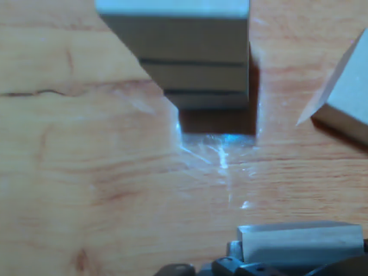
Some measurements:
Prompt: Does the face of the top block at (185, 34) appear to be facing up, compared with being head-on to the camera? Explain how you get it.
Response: Normal (right, down, forward): (-0.05, 0.99, -0.12)
Result: no

